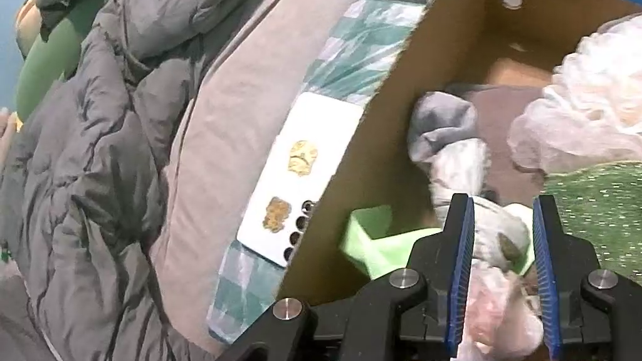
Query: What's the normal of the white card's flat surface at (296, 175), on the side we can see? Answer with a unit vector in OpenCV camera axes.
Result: (-0.39, -0.32, -0.86)
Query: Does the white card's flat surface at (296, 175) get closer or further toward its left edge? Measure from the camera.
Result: further
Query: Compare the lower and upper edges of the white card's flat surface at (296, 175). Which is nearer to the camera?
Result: lower
